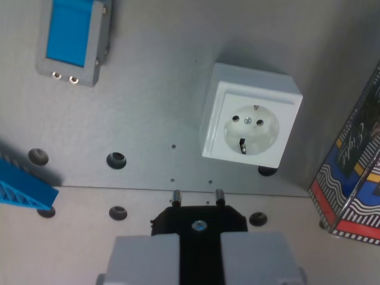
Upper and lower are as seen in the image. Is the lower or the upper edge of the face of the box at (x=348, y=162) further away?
Upper
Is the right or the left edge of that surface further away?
Left
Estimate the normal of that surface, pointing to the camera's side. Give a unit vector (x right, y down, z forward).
[-0.96, -0.26, -0.13]
